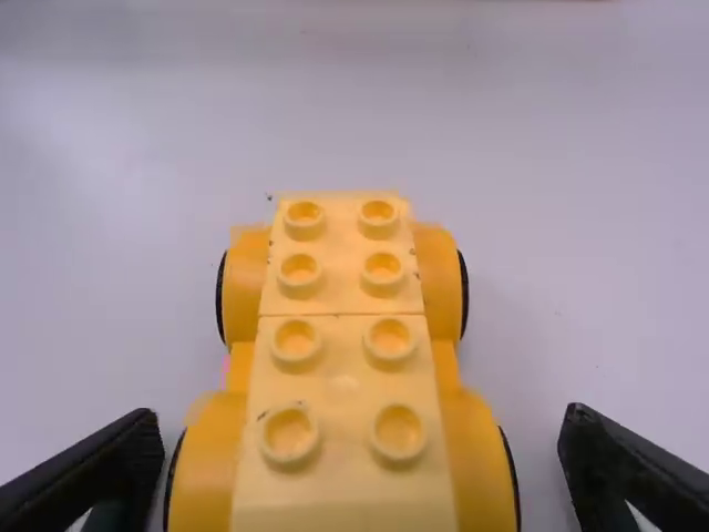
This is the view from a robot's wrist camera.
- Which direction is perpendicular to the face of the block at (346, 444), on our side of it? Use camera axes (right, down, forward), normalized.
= [0.00, -0.65, -0.76]
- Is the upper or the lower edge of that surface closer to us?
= Lower.
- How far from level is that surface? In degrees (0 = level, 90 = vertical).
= 1 deg.
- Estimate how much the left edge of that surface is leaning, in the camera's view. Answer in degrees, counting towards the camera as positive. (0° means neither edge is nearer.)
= -1
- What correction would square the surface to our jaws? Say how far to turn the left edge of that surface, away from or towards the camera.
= Turn it 1 deg away from the camera.
